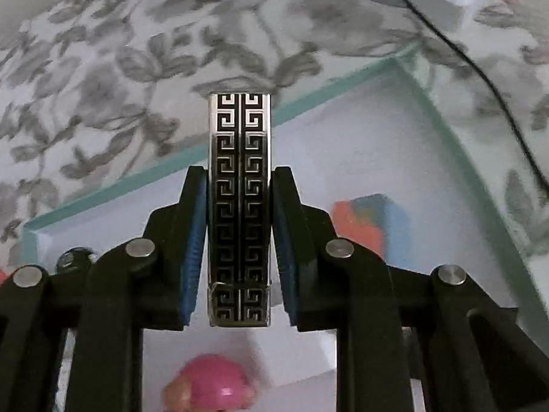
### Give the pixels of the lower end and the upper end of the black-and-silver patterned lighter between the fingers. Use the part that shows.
237,326 and 240,92

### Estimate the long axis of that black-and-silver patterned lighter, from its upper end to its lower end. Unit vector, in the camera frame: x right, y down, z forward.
x=0.00, y=1.00, z=0.03

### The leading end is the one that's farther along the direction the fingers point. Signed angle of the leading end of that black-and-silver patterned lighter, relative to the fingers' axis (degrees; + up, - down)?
57

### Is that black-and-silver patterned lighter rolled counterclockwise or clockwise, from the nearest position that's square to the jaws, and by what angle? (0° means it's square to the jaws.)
1 deg clockwise

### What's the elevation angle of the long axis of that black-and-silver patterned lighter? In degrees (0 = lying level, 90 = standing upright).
16 deg

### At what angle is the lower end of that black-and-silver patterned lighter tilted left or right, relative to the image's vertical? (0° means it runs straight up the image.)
1 deg left

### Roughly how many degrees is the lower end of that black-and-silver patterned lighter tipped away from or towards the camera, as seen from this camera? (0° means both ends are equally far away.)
3 deg away

